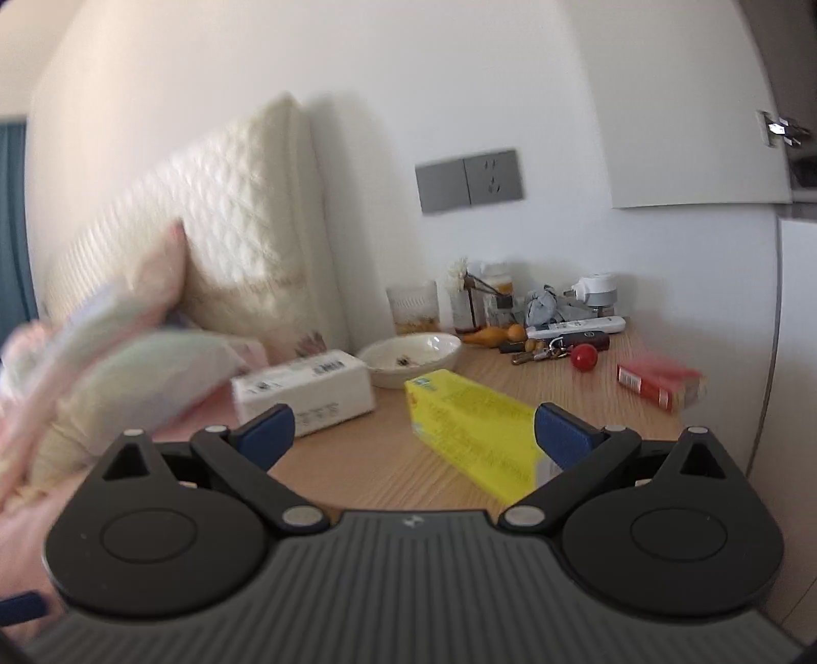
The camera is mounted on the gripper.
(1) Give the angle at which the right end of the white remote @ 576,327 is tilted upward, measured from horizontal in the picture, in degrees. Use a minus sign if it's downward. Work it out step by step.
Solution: Ends: right 625,321; left 526,333
Result: 6
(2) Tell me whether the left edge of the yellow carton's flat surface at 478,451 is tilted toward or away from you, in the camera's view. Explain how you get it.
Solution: Normal (right, down, forward): (-0.89, 0.23, -0.40)
Result: Away.
